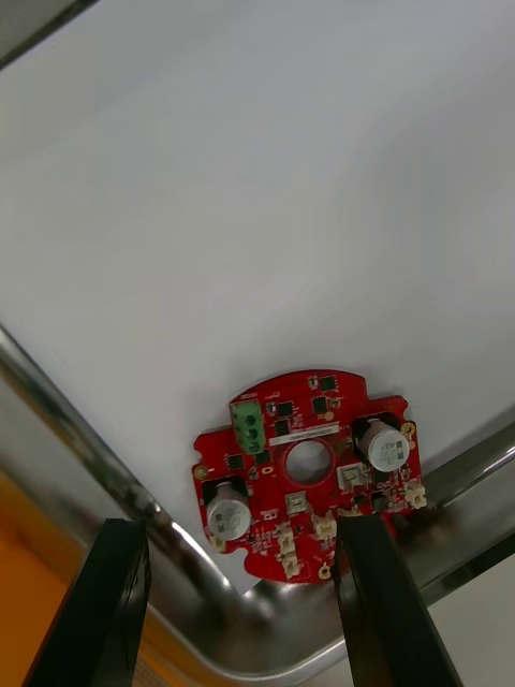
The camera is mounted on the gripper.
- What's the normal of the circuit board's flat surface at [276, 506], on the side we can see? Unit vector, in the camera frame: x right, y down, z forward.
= x=0.11, y=0.15, z=-0.98
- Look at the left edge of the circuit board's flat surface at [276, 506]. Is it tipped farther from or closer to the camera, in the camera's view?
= closer to the camera
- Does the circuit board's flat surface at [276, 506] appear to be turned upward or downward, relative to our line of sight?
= downward
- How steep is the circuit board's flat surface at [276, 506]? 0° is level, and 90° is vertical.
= 9°
